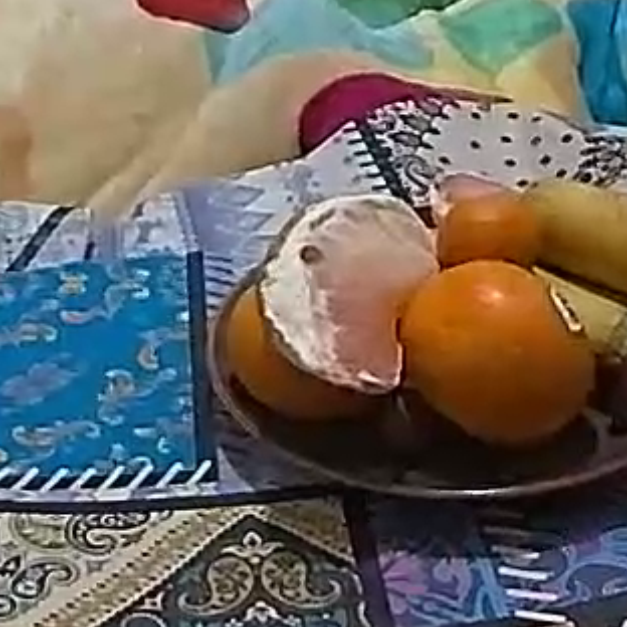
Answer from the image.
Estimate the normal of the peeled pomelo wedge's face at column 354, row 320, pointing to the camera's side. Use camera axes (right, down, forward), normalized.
[0.51, -0.60, -0.62]
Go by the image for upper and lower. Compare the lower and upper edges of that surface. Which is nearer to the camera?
the lower edge
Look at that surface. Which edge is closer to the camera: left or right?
the left edge
